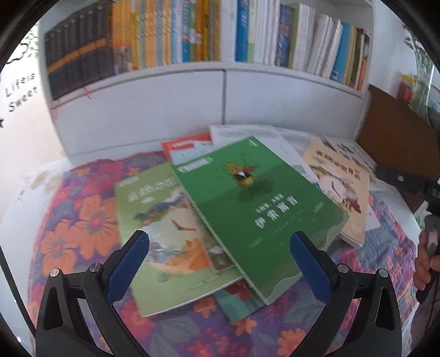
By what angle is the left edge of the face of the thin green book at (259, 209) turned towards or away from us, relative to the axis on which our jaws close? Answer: away from us by 1°
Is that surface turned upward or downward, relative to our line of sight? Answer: upward
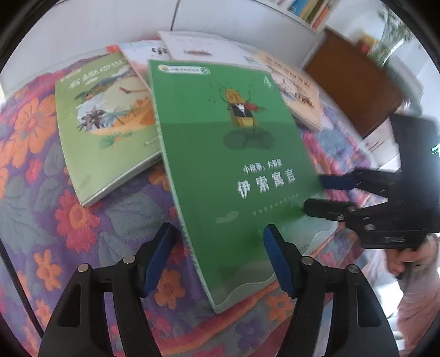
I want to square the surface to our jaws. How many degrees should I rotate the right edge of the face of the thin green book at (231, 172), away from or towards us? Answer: turn it towards us by 22°
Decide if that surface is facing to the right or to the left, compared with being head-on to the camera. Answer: to the right
